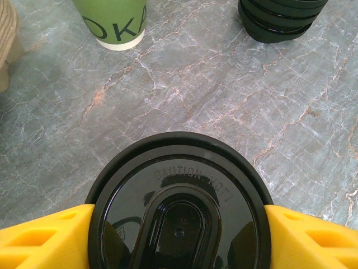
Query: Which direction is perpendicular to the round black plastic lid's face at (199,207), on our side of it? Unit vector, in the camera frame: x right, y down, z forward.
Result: x=0.01, y=-0.30, z=-0.95
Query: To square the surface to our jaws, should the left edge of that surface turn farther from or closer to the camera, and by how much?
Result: turn it 2 degrees farther from the camera
